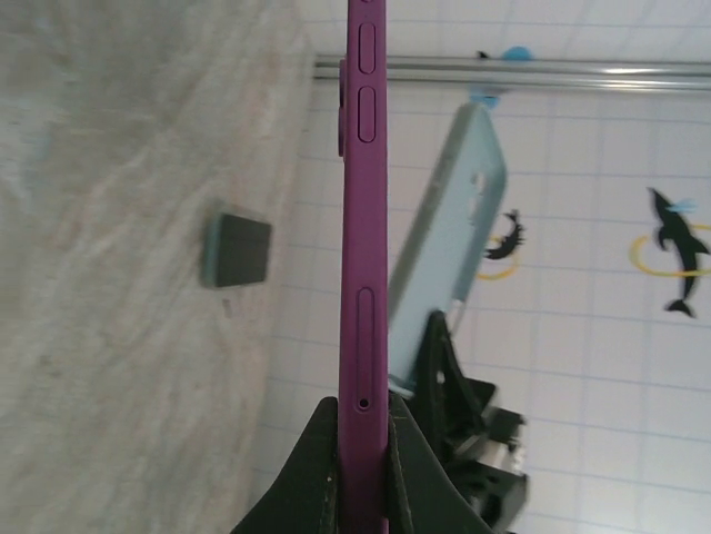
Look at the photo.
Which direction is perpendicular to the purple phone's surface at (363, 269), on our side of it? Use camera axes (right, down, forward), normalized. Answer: x=0.11, y=-0.18, z=-0.98
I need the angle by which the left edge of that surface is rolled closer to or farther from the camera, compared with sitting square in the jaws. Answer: 7° closer
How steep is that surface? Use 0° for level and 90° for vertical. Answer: 75°
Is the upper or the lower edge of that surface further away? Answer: Upper
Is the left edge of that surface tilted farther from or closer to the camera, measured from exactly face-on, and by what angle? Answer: 8° closer
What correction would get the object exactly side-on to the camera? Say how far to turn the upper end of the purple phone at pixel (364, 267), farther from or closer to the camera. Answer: Turn it 14° closer to the camera
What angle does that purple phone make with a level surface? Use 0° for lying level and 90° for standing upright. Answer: 7°
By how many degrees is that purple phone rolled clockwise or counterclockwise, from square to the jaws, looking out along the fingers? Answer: 2° CW
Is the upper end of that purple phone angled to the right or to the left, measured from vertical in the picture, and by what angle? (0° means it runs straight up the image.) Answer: 1° right
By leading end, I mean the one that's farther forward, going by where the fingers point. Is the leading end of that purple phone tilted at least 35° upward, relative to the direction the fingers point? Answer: Yes
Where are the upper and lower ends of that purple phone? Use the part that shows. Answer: (366, 0) and (361, 533)
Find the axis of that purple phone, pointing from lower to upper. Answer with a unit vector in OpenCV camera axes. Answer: x=0.01, y=-0.98, z=0.18
